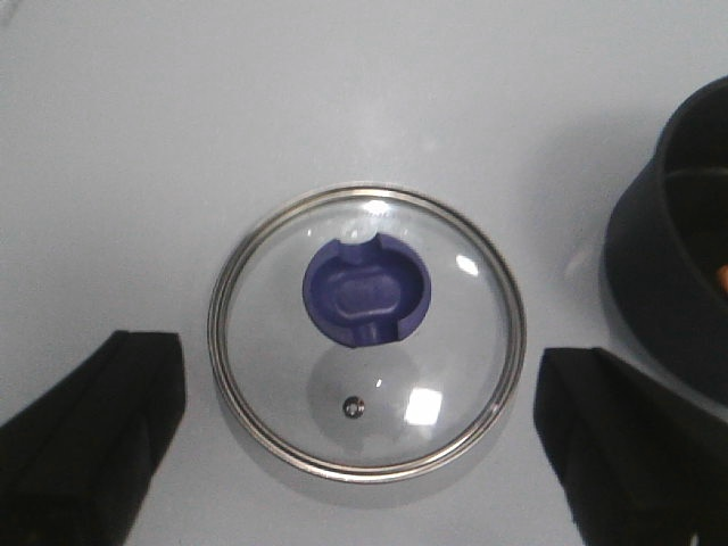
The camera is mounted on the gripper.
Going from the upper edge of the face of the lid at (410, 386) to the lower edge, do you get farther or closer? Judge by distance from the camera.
Closer
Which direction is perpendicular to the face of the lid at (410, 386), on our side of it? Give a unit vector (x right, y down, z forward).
x=-0.02, y=-0.36, z=-0.93
